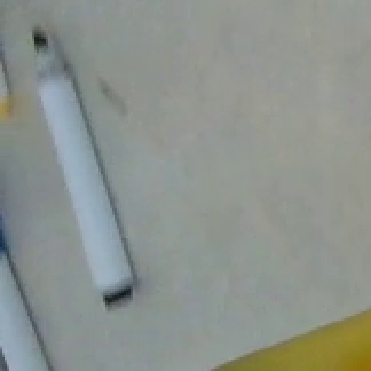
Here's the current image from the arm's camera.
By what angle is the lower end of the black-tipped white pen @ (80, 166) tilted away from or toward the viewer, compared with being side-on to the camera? 1 deg away
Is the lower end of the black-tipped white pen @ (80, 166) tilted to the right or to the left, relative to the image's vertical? Right
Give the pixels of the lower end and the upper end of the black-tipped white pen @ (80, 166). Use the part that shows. (121, 303) and (40, 29)
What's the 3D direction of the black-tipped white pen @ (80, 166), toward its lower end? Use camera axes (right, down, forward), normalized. [0.30, 0.95, 0.07]
